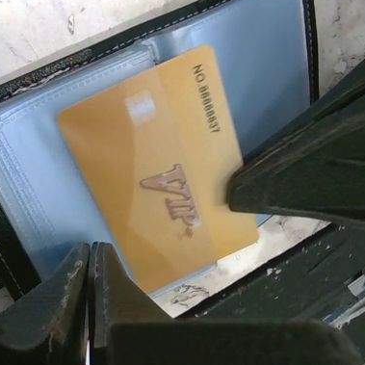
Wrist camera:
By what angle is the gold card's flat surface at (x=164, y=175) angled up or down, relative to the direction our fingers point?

Up by 28 deg.

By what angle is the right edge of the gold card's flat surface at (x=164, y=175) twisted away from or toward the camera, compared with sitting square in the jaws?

Away from the camera by 16 deg.

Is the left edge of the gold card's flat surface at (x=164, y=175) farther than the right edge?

No.

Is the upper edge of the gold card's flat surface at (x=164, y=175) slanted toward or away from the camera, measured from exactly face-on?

Toward the camera.

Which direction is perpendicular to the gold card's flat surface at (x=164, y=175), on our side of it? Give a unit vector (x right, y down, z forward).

x=0.42, y=0.33, z=-0.84

